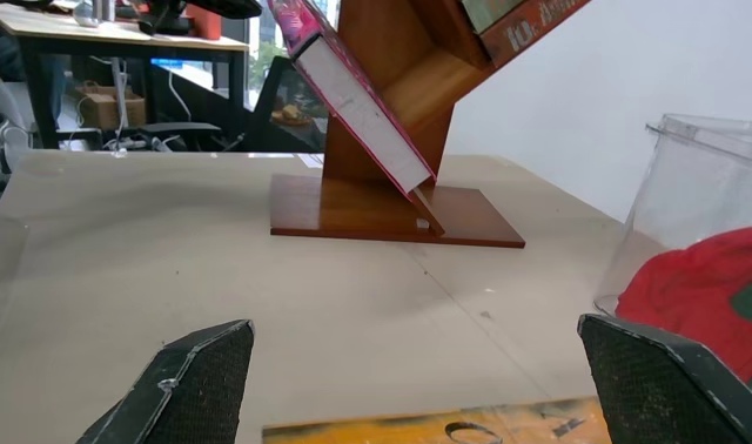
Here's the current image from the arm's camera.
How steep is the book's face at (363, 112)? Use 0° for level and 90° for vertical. 85 deg
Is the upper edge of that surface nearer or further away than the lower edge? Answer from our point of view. nearer
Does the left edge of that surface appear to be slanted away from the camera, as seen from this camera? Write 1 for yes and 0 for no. 0
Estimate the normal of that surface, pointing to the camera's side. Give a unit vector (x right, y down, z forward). (0.33, 0.47, -0.82)
